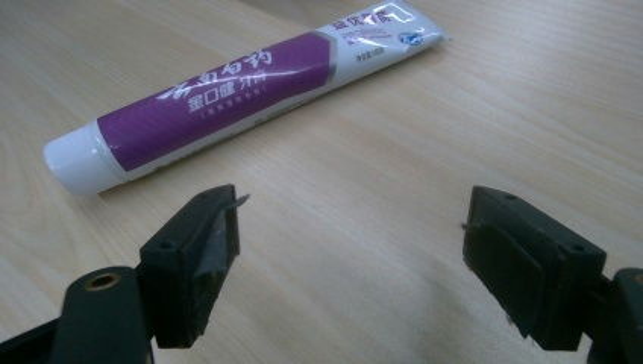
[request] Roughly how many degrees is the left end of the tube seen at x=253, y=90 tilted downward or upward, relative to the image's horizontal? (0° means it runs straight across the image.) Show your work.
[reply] Ends: left x=54, y=175; right x=437, y=13
Result: 23 degrees downward
